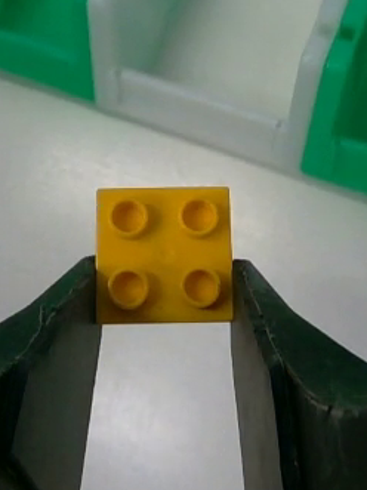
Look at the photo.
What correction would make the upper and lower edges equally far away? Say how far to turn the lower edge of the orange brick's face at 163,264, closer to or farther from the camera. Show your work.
Normal (right, down, forward): (0.00, -0.13, -0.99)
Result: turn it farther from the camera by 5°
